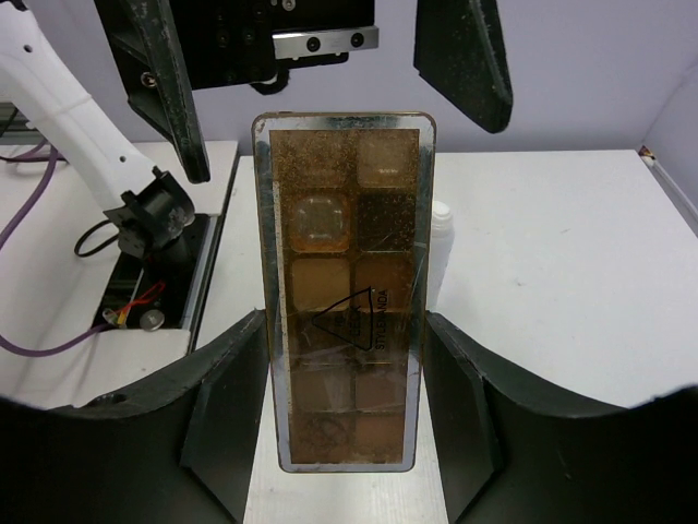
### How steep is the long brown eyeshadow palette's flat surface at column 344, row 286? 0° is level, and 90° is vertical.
57 degrees.

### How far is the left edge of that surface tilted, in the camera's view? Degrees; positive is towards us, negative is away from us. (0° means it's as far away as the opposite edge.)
-1

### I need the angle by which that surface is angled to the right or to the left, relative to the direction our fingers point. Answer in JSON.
{"direction": "none", "degrees": 0}

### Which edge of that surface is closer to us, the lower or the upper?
Upper.

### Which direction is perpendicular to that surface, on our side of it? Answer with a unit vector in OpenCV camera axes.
[0.00, 0.31, -0.95]

